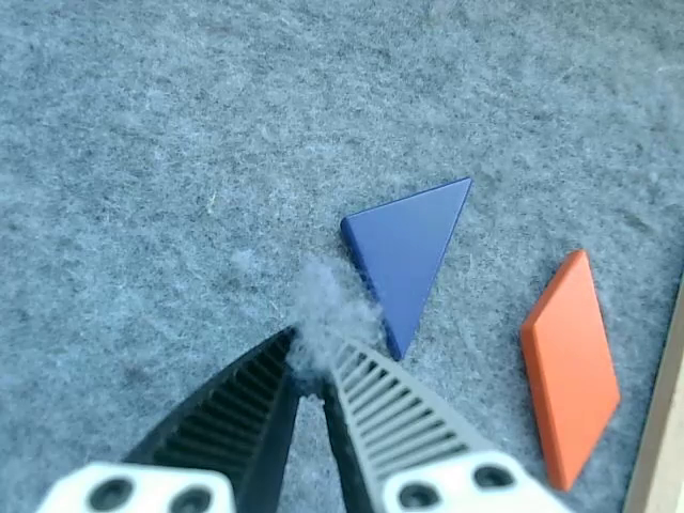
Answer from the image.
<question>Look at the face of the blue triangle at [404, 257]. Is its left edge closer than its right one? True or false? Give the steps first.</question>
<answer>Normal (right, down, forward): (0.15, -0.22, -0.97)
Result: true</answer>
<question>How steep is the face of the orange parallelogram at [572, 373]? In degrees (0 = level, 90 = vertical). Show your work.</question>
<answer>Normal (right, down, forward): (0.17, -0.22, -0.96)
Up: (0.14, -0.24, -0.96)
Result: 2°</answer>
